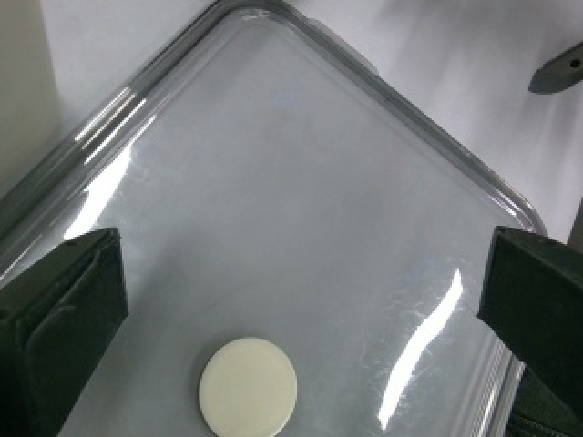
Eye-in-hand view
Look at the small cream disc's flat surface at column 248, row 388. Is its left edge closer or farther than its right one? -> closer
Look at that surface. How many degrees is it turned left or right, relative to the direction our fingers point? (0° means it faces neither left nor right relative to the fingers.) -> 21 degrees right
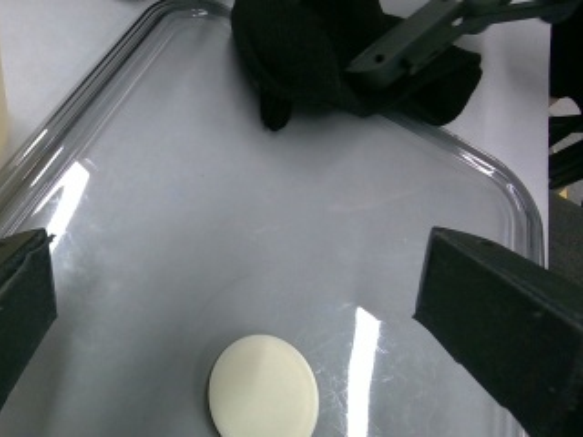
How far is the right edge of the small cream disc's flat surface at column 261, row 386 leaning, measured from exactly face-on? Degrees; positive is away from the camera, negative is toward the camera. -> 23
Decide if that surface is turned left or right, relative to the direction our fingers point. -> right
